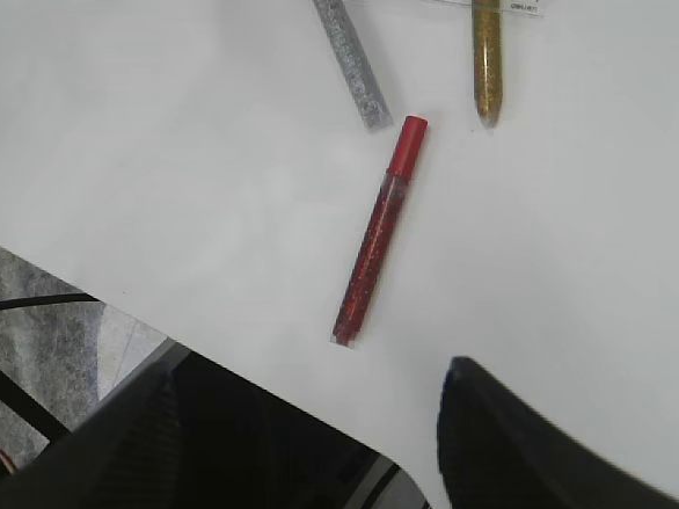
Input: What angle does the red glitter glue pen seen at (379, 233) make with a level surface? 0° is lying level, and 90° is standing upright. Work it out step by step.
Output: Ends: lower (342, 345); upper (417, 117)
Axis, upper to lower (right, down, forward): x=-0.31, y=0.95, z=0.08
Up: x=-0.25, y=0.00, z=-0.97
Result: 0 degrees
